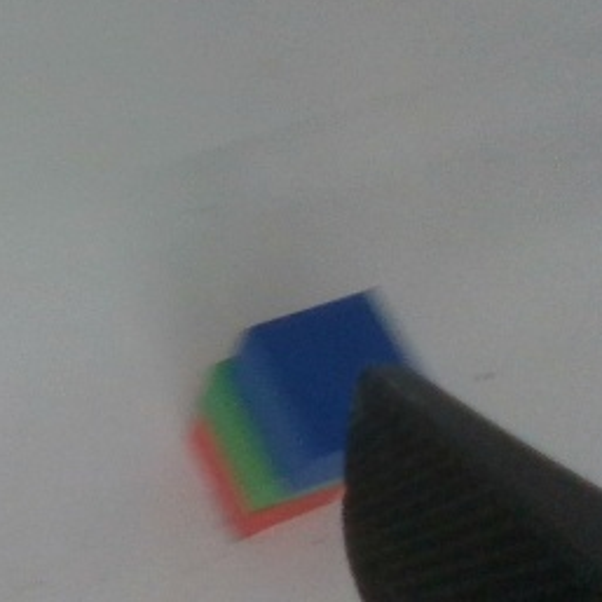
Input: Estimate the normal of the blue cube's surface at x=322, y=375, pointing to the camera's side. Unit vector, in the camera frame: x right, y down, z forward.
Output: [0.19, -0.40, -0.90]
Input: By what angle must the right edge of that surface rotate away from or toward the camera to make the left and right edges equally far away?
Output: turn it 13 deg toward the camera
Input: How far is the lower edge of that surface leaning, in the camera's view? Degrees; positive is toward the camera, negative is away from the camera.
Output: 20
